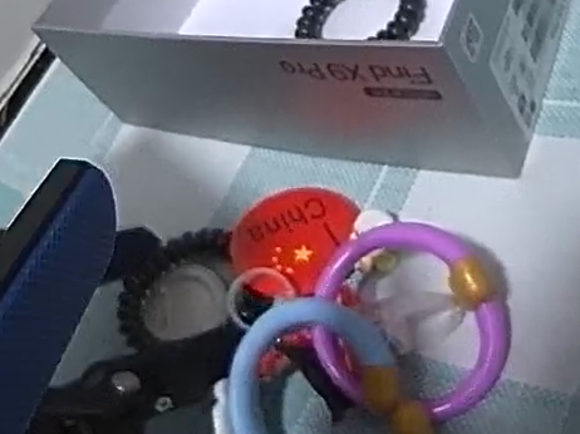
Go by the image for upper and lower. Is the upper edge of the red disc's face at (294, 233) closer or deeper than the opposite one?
Deeper

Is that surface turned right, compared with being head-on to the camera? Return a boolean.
False

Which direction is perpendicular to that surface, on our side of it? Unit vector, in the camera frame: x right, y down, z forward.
[-0.40, -0.56, -0.73]

